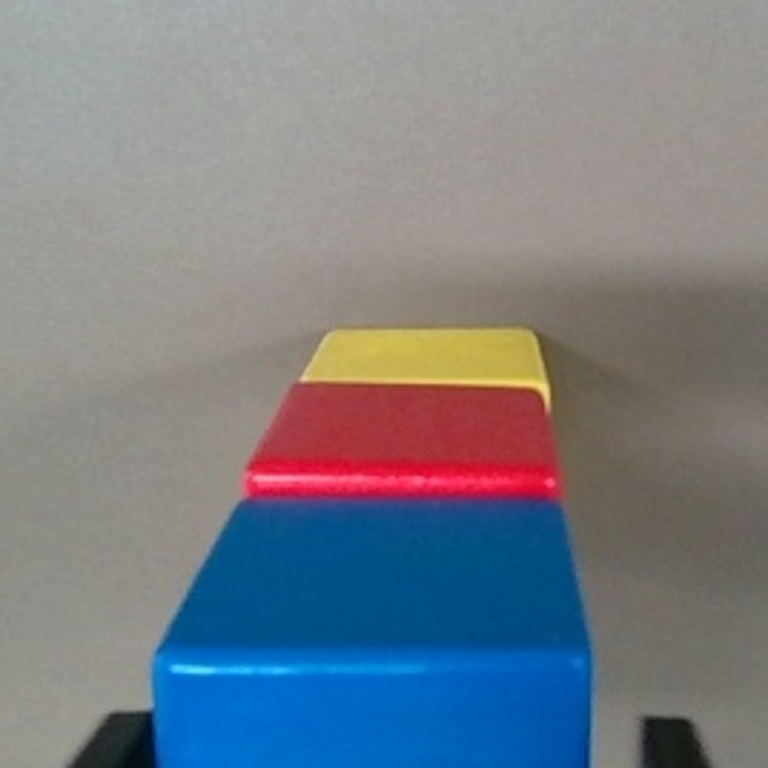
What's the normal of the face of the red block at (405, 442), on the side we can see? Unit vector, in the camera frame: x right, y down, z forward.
(-0.01, -0.96, -0.27)
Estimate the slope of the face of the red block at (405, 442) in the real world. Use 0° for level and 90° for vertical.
90°.
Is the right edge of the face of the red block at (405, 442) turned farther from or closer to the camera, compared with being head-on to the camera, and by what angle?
Closer by 1°.
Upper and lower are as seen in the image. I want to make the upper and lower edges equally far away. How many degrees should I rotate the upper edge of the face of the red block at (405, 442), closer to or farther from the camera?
Turn it closer to the camera by 71°.
